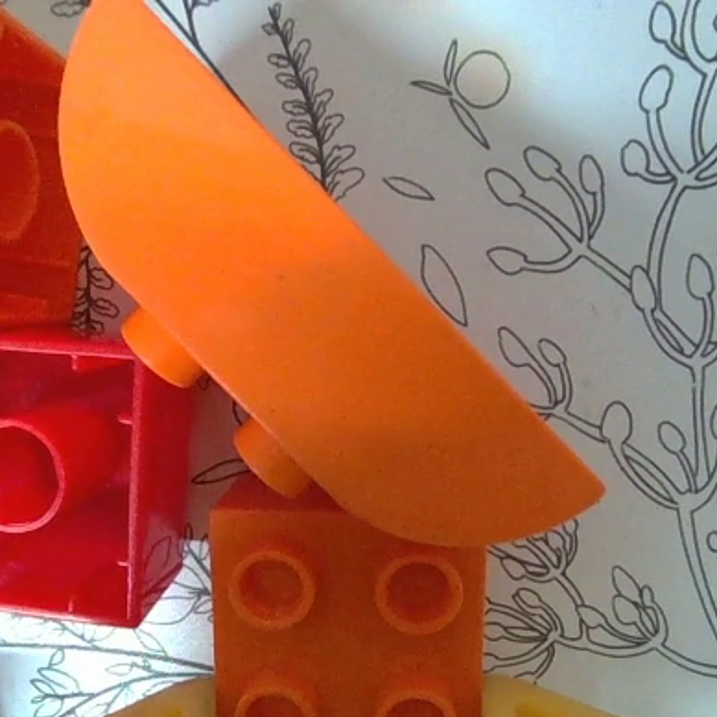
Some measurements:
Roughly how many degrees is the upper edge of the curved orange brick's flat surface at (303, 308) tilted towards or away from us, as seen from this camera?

1° towards us

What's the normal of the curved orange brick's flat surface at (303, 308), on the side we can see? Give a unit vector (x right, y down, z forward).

x=-0.05, y=0.08, z=-1.00

